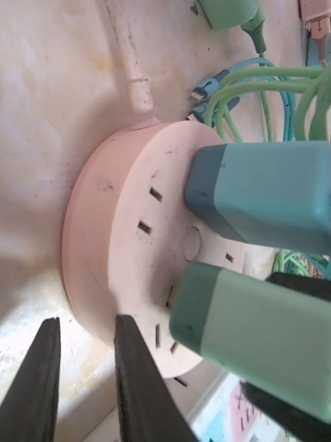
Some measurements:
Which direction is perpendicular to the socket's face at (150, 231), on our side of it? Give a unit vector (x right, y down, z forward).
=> (0.77, 0.13, -0.63)
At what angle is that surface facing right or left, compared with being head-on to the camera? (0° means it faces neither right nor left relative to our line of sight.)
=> 48 deg right
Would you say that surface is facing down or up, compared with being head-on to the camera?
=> Down
